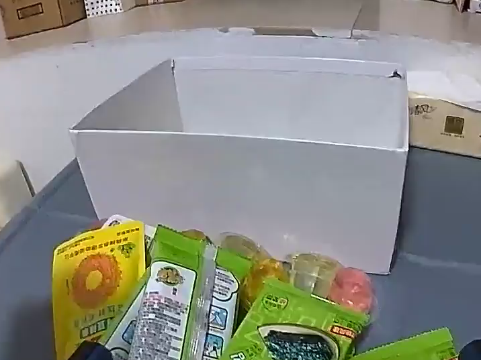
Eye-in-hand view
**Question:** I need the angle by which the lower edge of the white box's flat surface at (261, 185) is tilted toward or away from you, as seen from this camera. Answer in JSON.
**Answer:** {"direction": "away", "degrees": 36}

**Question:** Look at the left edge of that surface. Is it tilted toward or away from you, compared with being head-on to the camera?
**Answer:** Away.

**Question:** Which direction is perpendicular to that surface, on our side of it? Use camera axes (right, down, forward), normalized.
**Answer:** [-0.32, 0.56, -0.77]

